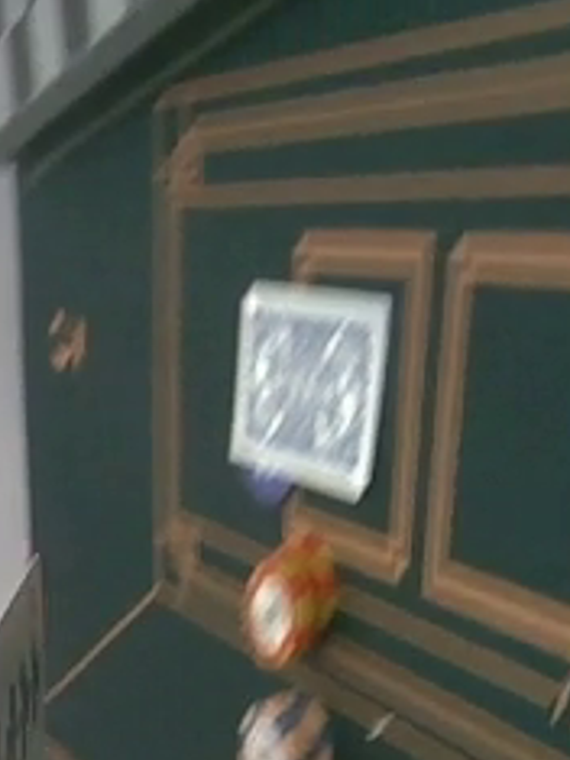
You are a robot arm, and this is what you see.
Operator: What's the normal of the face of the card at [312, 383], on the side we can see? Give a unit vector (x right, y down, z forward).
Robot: [-0.85, 0.01, -0.53]
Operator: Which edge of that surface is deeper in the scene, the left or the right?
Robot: the left edge
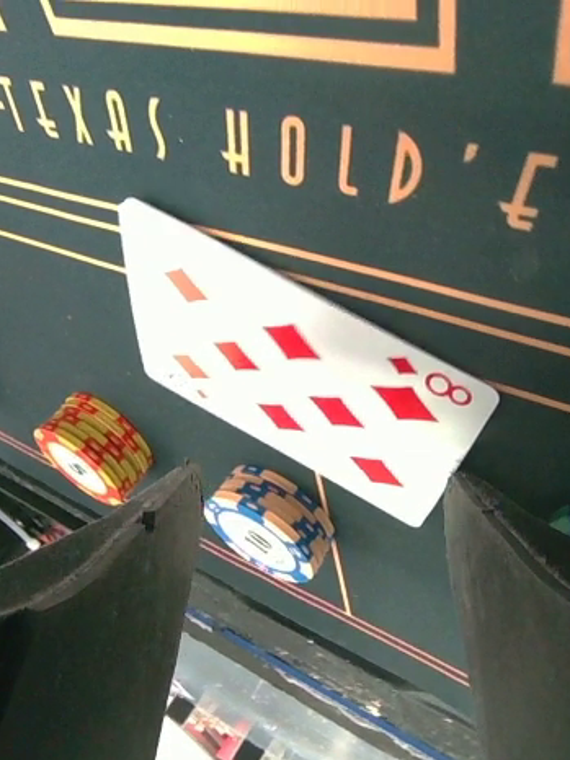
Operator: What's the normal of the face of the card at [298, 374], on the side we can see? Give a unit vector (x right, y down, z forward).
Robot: [-0.54, 0.66, -0.52]
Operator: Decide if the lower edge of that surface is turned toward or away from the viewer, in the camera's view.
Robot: away from the viewer
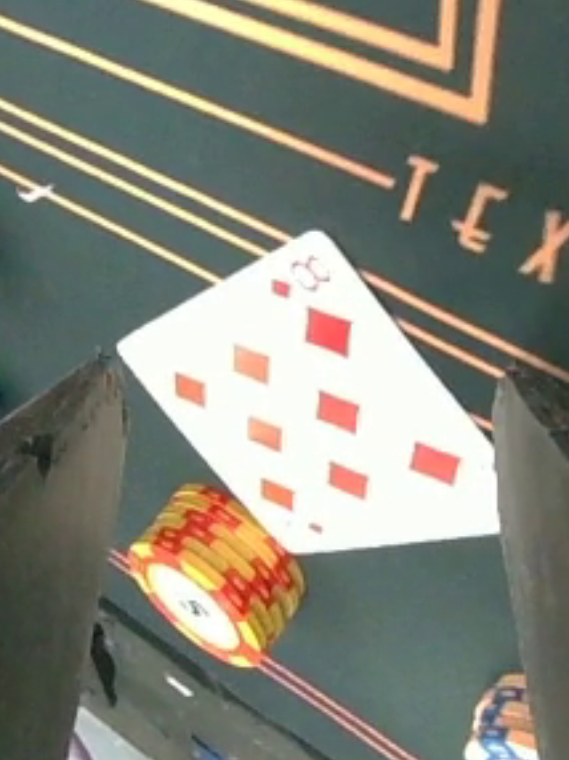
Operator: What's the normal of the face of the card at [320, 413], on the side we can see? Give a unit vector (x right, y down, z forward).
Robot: [-0.60, 0.63, -0.49]
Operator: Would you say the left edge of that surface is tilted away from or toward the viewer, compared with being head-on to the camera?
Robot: away from the viewer
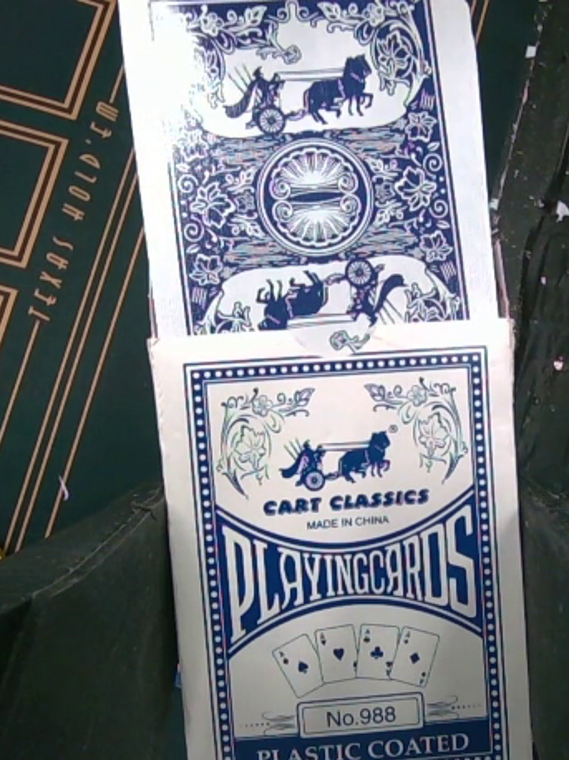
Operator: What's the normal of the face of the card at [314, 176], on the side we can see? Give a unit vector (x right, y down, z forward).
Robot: [-0.02, -0.07, -1.00]
